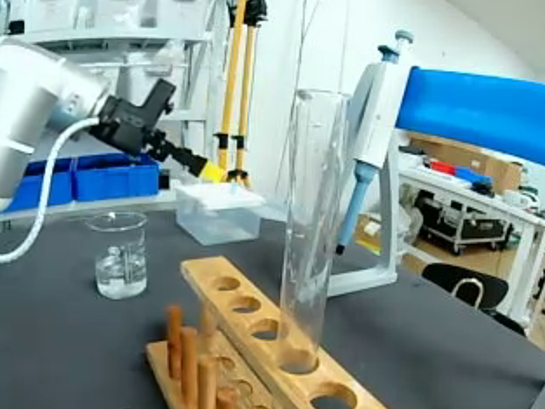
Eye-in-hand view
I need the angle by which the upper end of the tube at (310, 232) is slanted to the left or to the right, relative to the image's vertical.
Right by 6°.
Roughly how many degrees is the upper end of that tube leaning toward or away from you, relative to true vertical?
Toward by 1°.
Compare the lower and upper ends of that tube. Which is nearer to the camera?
Upper.
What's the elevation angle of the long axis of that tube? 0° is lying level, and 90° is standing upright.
88°.
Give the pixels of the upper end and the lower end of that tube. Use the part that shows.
(323, 91) and (294, 373)
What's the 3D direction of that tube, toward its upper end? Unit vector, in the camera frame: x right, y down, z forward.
x=0.06, y=-0.96, z=-0.26
